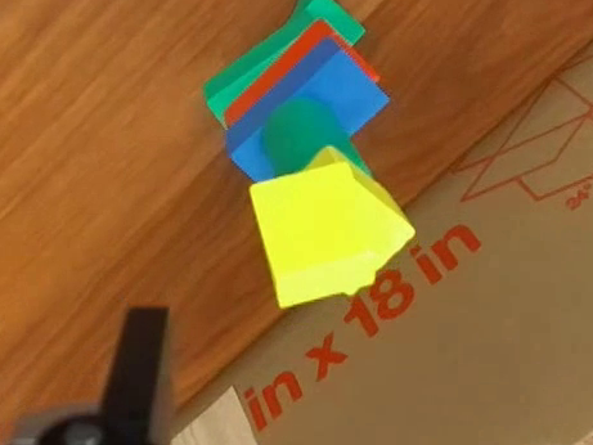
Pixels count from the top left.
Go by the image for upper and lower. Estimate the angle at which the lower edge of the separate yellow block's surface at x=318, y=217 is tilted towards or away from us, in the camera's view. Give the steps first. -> Normal (right, down, forward): (0.03, -0.11, -0.99)
Result: Towards us by 7 degrees
